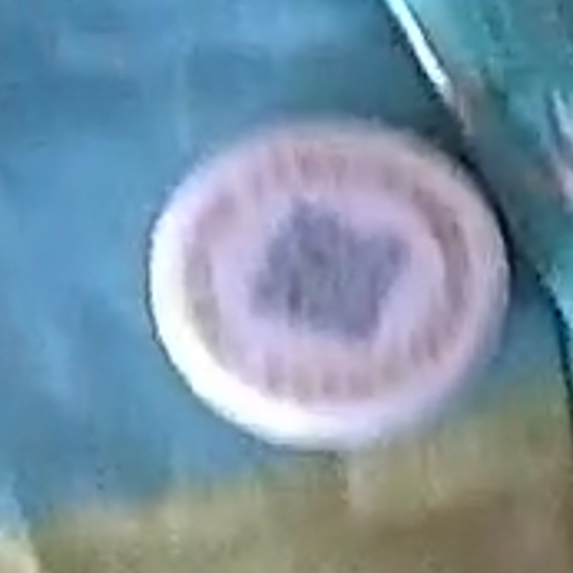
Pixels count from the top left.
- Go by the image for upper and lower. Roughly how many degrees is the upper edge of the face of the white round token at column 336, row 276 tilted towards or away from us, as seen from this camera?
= away by 3°
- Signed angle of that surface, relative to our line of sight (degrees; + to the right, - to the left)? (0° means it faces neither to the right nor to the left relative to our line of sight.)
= 3
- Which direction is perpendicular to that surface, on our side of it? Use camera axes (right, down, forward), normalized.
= (0.03, -0.04, -1.00)
